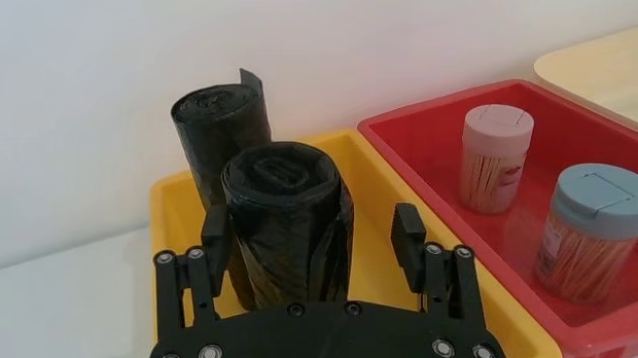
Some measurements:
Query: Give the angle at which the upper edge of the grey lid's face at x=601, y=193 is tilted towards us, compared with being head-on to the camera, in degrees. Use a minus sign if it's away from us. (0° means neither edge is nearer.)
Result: -52
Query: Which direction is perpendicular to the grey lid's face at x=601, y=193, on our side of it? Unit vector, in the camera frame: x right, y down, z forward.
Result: x=-0.14, y=-0.78, z=-0.61
